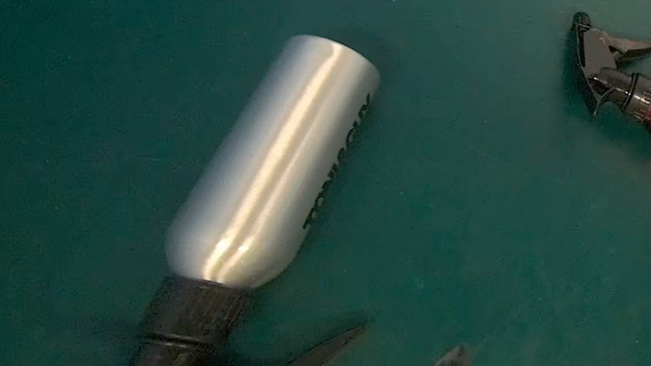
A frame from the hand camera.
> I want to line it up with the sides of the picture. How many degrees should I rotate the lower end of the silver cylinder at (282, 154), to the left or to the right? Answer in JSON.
{"turn": "right", "degrees": 26}
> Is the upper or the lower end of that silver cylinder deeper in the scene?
the upper end
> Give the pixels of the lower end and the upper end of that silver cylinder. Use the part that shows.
(219, 284) and (337, 43)
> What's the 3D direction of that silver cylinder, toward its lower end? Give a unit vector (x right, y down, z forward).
[-0.32, 0.93, -0.19]
